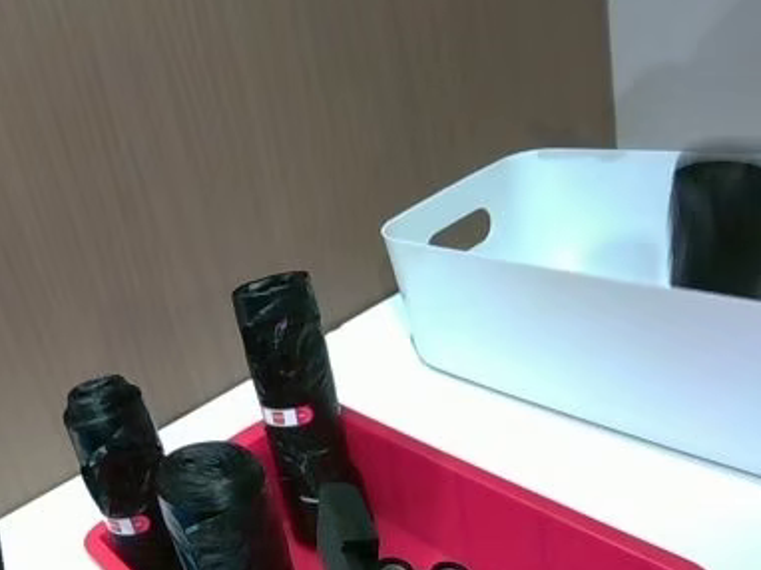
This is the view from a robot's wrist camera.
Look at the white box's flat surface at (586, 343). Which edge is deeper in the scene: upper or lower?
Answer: Lower
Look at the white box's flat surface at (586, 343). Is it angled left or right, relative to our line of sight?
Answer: Left
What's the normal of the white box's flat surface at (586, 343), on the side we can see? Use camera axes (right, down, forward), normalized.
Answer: [-0.67, 0.49, -0.56]
